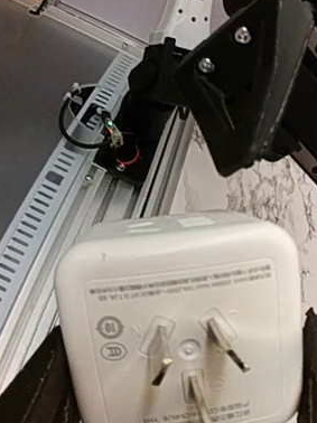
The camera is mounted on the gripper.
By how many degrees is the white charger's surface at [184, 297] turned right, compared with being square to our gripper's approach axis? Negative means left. 7
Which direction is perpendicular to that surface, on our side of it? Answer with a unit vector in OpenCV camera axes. (0.06, 0.04, -1.00)
